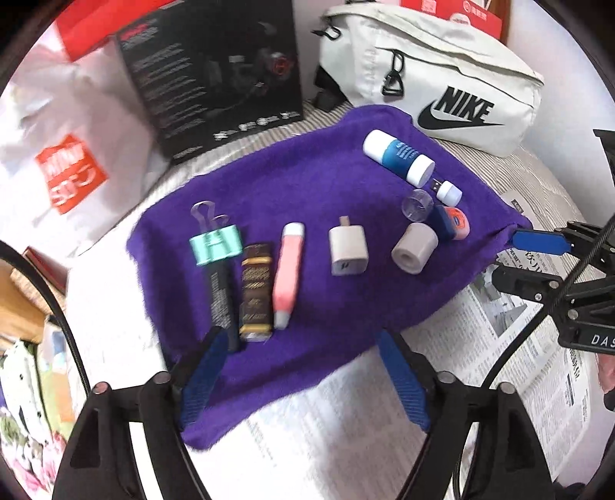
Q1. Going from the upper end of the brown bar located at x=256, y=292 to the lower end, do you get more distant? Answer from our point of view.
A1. nope

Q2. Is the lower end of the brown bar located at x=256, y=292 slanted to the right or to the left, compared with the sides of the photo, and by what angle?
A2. left by 1 degree

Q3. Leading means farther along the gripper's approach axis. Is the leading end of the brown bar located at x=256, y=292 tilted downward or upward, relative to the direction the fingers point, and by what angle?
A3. up by 48 degrees

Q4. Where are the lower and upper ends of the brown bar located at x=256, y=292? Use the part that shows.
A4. x=256, y=341 and x=257, y=243

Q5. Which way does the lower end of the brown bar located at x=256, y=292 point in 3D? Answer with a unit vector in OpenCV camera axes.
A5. x=0.07, y=0.86, z=-0.50

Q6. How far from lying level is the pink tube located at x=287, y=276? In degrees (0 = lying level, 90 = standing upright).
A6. 0 degrees

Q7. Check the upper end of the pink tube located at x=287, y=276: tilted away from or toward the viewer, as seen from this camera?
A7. away

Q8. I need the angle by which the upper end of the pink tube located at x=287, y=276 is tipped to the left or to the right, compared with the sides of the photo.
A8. right by 9 degrees

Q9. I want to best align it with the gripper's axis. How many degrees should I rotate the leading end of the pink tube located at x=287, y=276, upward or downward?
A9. turn it down by 51 degrees

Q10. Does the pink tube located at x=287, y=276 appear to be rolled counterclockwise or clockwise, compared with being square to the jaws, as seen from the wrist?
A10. CW

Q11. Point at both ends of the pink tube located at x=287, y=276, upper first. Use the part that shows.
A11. x=296, y=222 and x=279, y=329

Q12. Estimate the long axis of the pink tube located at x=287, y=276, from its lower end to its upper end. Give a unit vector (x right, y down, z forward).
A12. x=0.11, y=-0.87, z=0.47

